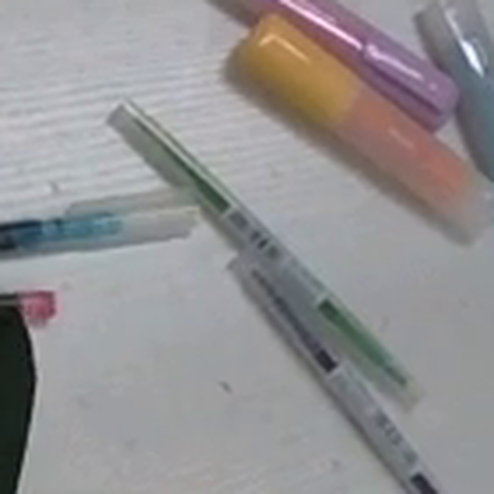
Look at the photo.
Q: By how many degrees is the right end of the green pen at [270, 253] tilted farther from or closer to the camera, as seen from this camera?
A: Farther by 6°.
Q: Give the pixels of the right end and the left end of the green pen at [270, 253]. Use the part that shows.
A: [418, 397] and [120, 107]
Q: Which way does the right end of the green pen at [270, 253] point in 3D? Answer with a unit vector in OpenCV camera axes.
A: [0.71, 0.70, 0.09]
